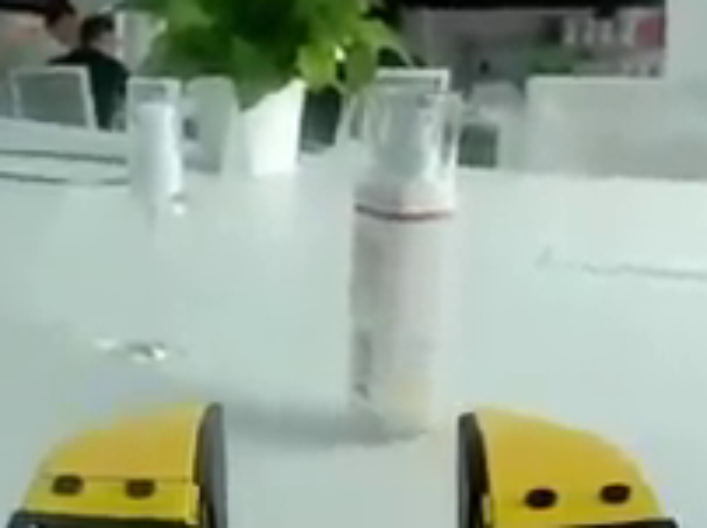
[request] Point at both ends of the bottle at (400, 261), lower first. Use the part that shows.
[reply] (384, 435) and (414, 85)
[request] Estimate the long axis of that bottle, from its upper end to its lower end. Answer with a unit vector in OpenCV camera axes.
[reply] x=-0.08, y=0.98, z=0.19
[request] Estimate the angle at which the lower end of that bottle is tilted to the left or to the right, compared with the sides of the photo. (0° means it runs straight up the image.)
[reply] 5 degrees left
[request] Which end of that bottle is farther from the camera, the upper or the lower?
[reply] lower
